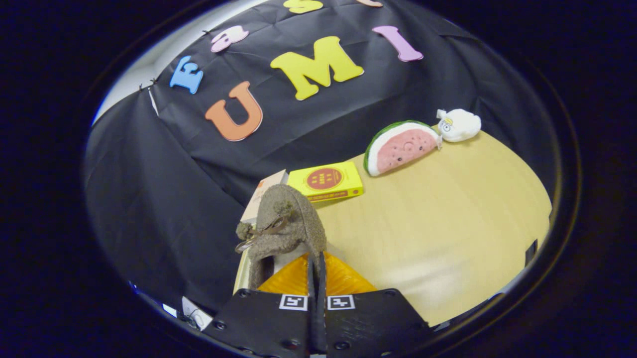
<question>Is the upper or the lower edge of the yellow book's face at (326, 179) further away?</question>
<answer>the upper edge</answer>
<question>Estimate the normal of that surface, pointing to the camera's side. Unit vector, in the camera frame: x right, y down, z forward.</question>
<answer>(-0.20, -0.76, -0.62)</answer>
